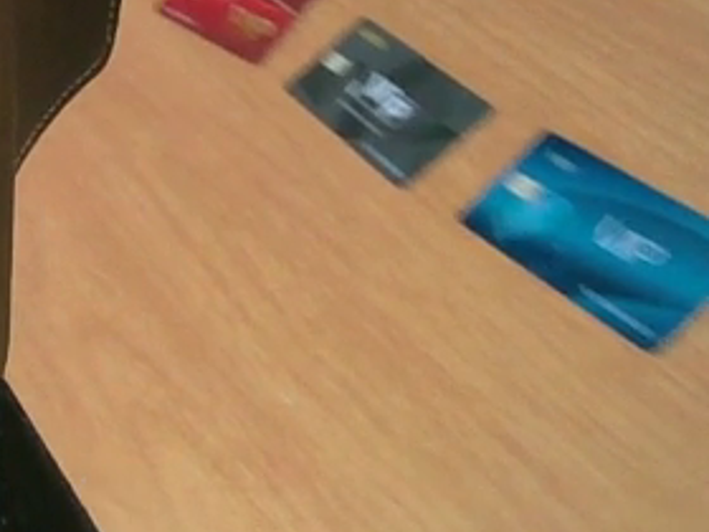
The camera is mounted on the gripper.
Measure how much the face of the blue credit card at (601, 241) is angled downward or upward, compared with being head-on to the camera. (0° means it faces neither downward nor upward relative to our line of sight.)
23 degrees up
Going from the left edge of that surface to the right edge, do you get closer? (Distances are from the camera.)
Yes
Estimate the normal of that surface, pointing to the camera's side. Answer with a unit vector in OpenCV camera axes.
x=-0.30, y=-0.36, z=-0.88
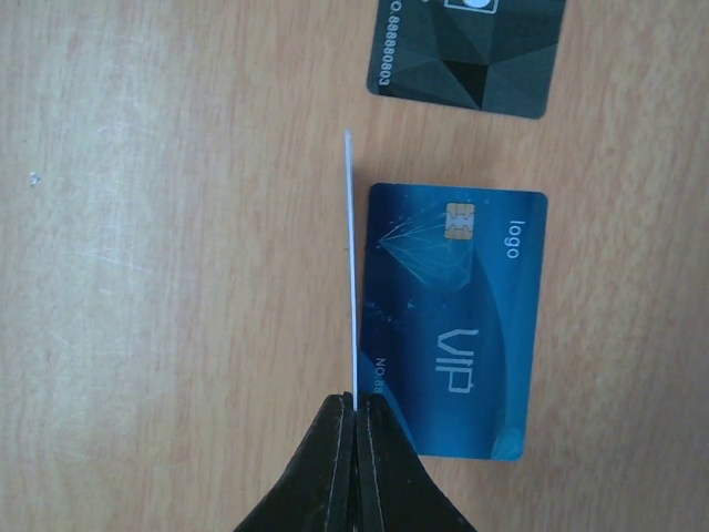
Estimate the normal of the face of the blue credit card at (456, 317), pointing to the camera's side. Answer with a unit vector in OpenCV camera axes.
x=-0.03, y=0.11, z=-0.99
